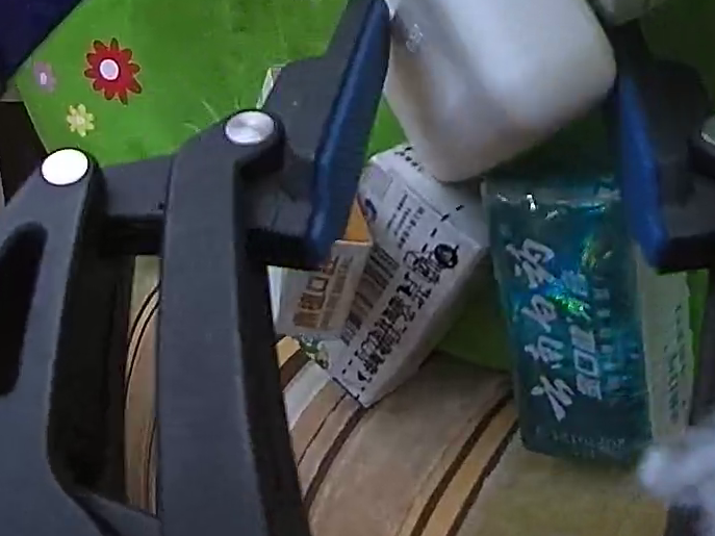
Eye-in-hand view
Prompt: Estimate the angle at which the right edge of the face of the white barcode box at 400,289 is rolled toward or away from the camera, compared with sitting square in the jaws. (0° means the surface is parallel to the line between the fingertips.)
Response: 30° toward

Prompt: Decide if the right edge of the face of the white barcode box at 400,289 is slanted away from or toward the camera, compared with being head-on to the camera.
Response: toward

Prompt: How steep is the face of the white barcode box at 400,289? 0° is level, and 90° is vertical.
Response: 4°

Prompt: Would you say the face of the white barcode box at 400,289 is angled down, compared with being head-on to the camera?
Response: yep

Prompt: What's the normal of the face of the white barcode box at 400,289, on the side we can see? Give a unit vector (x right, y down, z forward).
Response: (-0.67, 0.36, -0.65)

